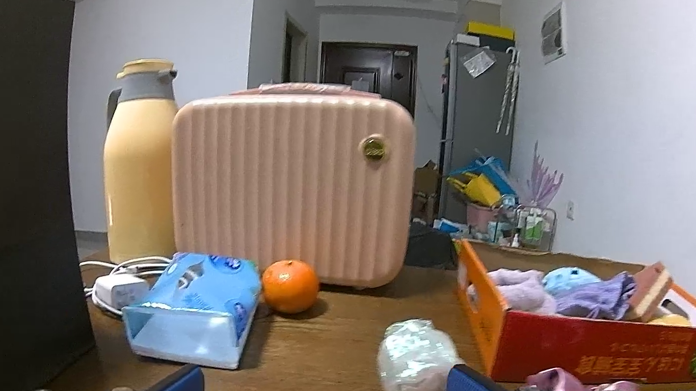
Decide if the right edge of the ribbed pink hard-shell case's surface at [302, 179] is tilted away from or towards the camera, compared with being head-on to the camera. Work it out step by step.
Normal (right, down, forward): x=-0.09, y=0.15, z=-0.99
Result: Towards.

